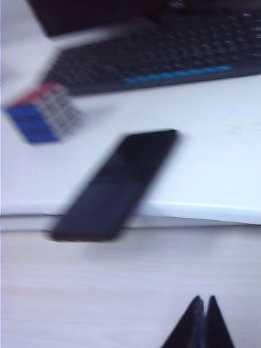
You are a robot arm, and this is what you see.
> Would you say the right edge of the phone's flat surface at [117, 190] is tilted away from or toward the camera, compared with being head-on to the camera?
Toward
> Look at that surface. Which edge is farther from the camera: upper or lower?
Upper
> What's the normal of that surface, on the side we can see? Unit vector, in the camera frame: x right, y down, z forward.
[-0.41, -0.77, -0.49]
